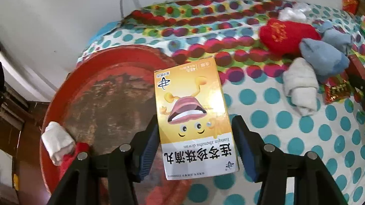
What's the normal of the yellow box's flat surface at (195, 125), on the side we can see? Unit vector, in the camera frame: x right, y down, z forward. (-0.30, -0.19, -0.94)
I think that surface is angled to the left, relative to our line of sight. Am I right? yes
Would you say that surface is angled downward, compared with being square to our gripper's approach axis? no
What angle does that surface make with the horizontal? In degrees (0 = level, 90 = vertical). 14°
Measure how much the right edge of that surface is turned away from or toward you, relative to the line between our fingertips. 13° toward
